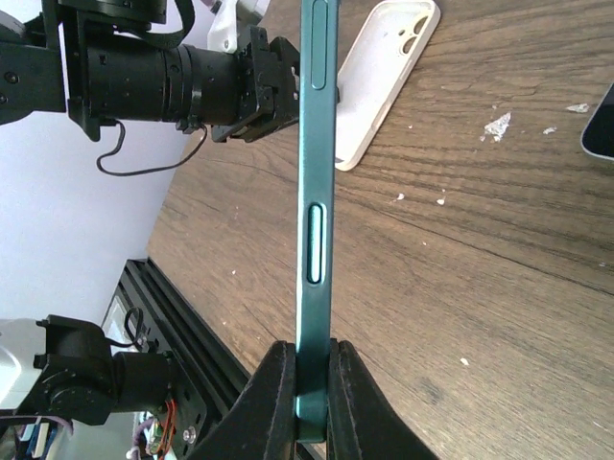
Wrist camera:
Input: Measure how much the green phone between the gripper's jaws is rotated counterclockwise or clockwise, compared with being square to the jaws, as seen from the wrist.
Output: CW by 1 degree
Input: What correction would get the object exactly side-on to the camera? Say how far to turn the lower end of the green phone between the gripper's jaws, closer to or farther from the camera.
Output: turn it closer to the camera by 7 degrees
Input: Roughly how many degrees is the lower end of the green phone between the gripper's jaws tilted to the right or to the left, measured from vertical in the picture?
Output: left by 1 degree
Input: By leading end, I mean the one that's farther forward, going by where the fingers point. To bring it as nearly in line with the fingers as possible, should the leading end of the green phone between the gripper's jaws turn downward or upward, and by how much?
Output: turn it down by 71 degrees
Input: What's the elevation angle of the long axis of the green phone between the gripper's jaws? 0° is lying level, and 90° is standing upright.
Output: 19 degrees
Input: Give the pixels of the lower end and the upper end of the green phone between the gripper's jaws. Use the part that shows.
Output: (311,442) and (320,0)
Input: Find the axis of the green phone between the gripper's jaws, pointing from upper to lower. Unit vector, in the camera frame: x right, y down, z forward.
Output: (-0.02, 0.99, 0.11)
